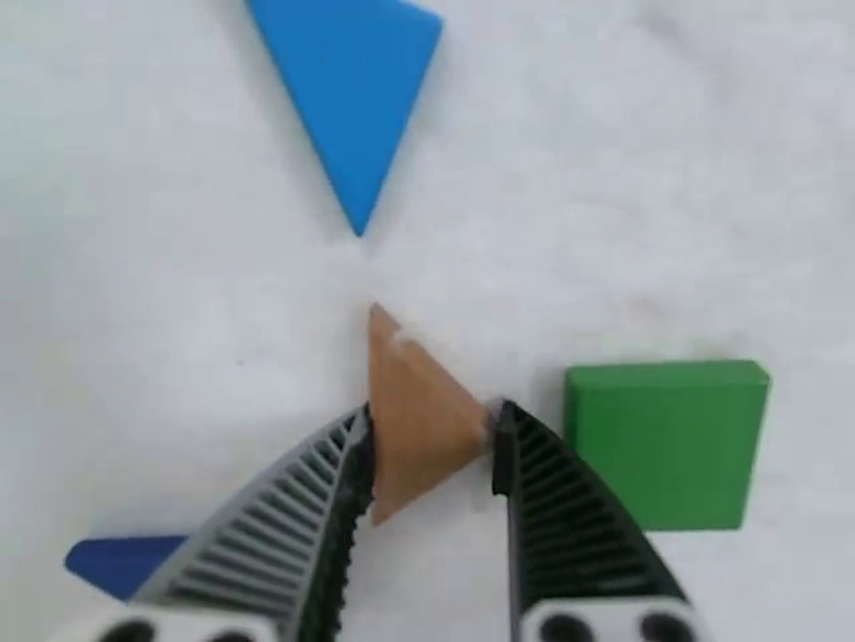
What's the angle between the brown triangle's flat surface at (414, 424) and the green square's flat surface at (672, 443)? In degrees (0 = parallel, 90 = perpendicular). 13 degrees
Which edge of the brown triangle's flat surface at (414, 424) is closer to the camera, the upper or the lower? upper
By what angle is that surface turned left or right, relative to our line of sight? 4 degrees left
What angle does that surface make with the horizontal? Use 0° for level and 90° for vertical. 13 degrees
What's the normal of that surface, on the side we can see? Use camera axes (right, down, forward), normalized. [-0.05, 0.20, -0.98]
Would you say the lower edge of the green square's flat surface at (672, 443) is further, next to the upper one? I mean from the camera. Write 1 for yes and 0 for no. 1
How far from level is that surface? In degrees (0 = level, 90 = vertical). 2 degrees
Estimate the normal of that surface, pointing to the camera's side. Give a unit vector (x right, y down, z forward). [-0.03, 0.41, -0.91]
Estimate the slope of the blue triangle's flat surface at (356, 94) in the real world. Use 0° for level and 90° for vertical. 2 degrees
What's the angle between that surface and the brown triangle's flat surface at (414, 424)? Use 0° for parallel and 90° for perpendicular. 11 degrees
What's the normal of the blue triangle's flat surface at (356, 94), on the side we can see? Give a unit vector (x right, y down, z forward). [-0.01, 0.37, -0.93]
